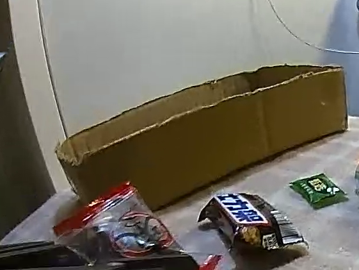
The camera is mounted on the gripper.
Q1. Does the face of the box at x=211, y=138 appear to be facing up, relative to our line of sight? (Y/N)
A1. N

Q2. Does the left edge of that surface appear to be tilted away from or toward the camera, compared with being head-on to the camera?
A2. Toward.

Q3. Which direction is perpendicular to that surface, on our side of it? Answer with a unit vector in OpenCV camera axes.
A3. (0.40, 0.18, -0.90)

